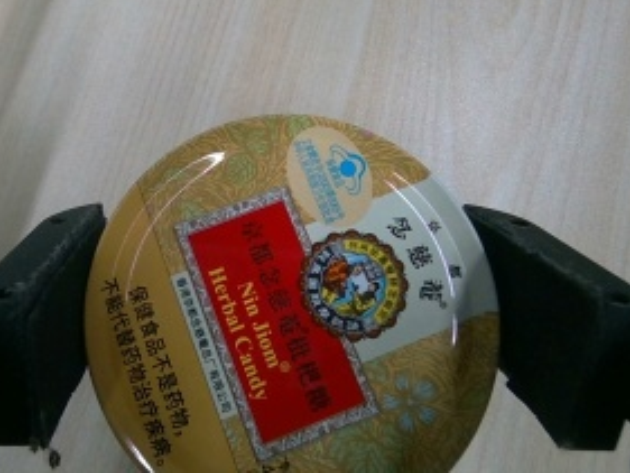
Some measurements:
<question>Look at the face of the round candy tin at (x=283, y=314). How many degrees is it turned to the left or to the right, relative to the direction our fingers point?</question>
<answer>2 deg left</answer>
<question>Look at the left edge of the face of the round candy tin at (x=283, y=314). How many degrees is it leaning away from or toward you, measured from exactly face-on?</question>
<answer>4 deg toward</answer>
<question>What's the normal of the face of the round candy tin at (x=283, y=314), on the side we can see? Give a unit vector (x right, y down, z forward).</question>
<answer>(0.13, -0.11, -0.99)</answer>
